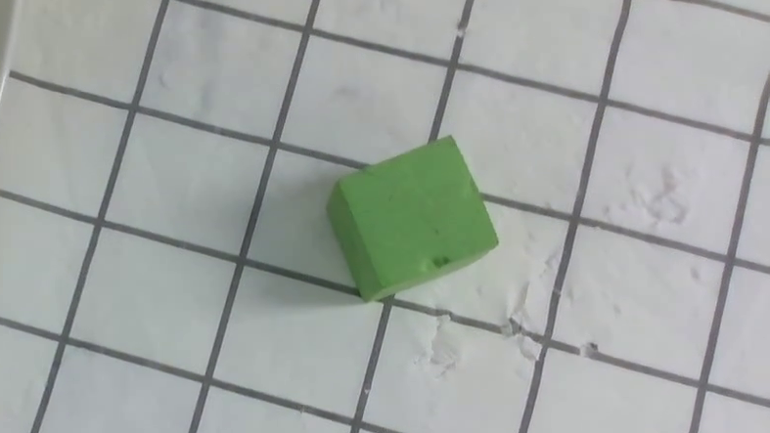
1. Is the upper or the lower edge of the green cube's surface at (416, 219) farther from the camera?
The upper edge.
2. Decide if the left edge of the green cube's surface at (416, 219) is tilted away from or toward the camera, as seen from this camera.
Toward the camera.
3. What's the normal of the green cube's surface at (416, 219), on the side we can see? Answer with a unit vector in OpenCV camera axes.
x=0.17, y=-0.22, z=-0.96
